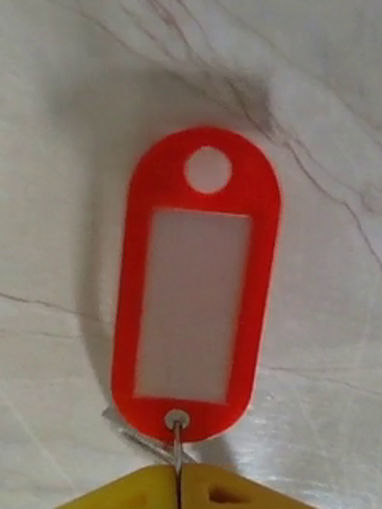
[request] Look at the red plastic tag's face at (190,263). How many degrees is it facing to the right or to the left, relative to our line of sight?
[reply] Right by 2°.
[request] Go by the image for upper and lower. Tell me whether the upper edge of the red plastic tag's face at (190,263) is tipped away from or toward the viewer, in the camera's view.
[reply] Toward.
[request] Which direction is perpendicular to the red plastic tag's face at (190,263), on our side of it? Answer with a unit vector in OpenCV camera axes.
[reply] [0.03, 0.51, -0.86]
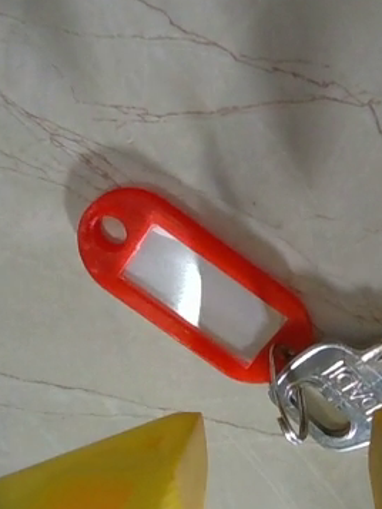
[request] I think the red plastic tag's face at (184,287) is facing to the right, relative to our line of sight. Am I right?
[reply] No.
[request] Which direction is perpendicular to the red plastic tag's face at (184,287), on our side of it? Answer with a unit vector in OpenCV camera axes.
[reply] [-0.28, 0.40, -0.87]
